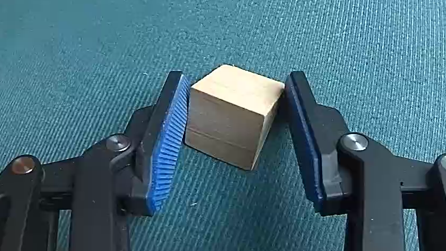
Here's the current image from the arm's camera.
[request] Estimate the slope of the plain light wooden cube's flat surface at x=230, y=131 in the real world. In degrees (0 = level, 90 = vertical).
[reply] 45 deg
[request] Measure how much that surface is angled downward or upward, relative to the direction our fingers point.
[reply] Upward by 5 deg
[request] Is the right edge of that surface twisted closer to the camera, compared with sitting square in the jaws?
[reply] Yes
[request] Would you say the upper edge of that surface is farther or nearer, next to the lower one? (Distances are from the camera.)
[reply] Nearer
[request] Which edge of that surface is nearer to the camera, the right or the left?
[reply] The right edge
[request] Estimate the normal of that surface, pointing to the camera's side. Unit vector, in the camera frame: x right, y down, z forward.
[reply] x=-0.41, y=0.49, z=-0.77
